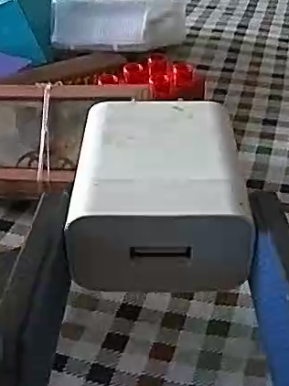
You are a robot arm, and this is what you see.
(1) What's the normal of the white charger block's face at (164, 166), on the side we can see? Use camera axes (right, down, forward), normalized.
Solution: (0.00, -0.78, -0.63)
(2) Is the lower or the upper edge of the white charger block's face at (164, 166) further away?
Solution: The upper edge.
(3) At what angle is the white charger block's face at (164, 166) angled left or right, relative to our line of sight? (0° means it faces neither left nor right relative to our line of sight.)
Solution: Right by 2 degrees.
